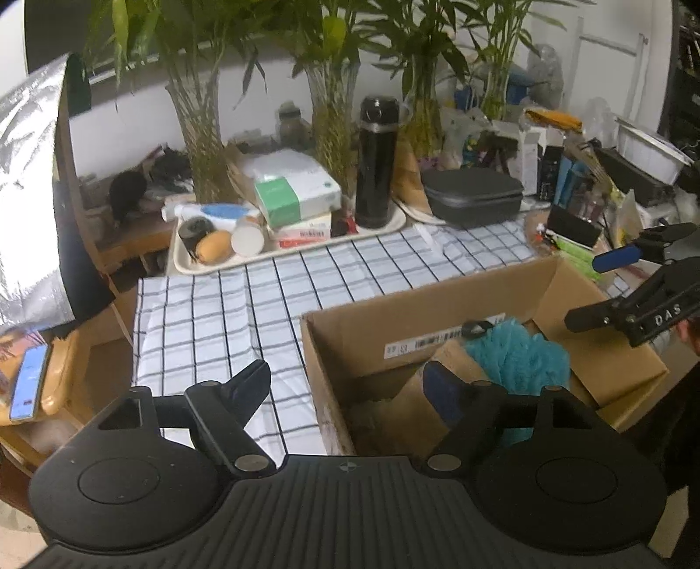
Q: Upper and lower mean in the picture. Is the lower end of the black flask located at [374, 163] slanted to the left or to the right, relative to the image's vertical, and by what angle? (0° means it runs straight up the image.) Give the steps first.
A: Ends: lower [366, 230]; upper [382, 96]
Result: to the left by 7 deg
